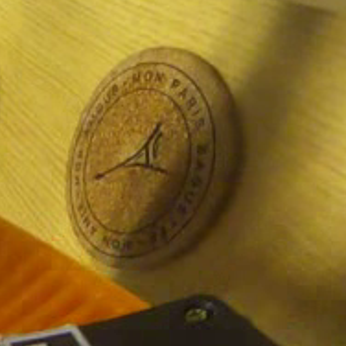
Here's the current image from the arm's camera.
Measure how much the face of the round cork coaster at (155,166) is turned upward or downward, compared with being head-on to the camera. up by 4°
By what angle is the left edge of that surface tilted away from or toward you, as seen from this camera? away by 46°
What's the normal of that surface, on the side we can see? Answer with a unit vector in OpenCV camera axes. [-0.70, -0.03, -0.72]
